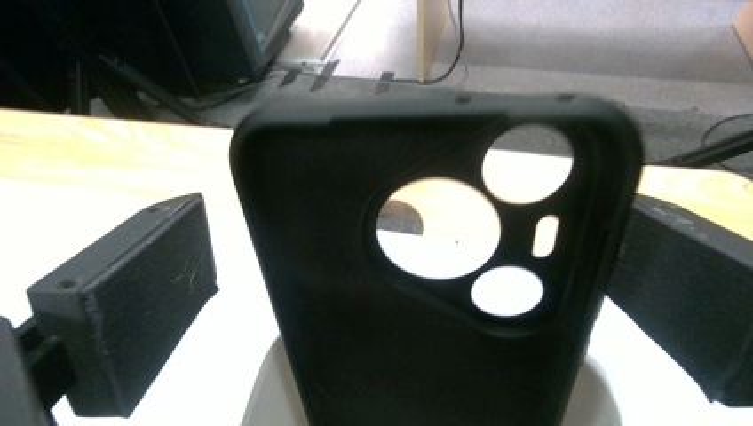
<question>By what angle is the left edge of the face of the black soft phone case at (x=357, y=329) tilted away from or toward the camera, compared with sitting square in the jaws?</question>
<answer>away from the camera by 4°</answer>
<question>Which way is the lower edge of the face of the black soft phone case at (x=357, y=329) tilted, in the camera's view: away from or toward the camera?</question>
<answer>away from the camera</answer>
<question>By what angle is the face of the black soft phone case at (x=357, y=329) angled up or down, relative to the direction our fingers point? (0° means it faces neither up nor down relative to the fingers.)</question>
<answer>down by 11°</answer>
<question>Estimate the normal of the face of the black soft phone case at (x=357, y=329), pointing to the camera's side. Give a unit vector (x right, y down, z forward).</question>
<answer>(-0.06, 0.48, -0.87)</answer>
